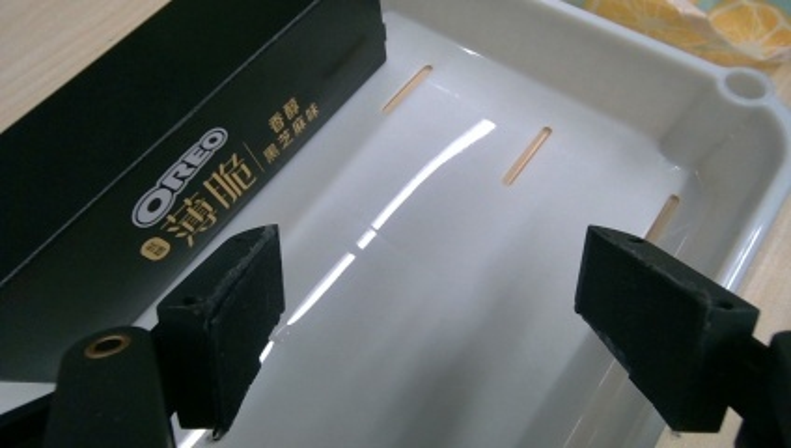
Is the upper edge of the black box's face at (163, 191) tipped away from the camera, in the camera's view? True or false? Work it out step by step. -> Normal (right, down, forward): [0.77, 0.52, -0.37]
Result: False
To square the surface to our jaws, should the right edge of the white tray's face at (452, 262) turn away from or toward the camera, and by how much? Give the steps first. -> Normal (right, down, forward): [-0.10, -0.39, -0.92]
Line between the fingertips: [1.00, 0.00, 0.00]
Result: Turn it away from the camera by 6°
